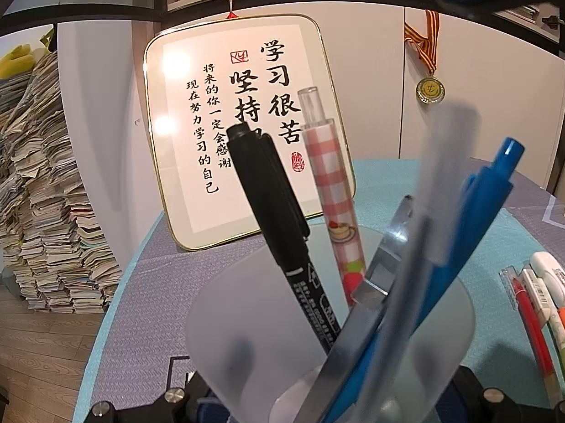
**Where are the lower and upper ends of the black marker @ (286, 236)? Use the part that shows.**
(334, 349) and (242, 121)

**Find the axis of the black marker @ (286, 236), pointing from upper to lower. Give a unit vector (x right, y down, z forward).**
[0.36, 0.91, 0.19]

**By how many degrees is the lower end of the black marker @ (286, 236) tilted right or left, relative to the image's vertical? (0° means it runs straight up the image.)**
22° right

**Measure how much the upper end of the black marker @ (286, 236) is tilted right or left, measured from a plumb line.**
14° left

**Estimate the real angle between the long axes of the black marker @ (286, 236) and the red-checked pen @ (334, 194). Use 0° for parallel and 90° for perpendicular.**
5°

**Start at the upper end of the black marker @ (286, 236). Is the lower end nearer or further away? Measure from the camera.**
further away

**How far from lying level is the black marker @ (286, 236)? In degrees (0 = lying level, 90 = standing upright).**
68°

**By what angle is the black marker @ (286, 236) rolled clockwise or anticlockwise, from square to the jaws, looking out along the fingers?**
18° anticlockwise

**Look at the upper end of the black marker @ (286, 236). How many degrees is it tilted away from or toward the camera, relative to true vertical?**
17° away

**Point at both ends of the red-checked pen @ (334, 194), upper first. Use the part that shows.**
(307, 87) and (360, 303)

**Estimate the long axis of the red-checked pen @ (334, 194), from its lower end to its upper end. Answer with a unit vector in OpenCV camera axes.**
[-0.30, -0.92, -0.25]

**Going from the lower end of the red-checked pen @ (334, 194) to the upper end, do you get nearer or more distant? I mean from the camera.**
nearer

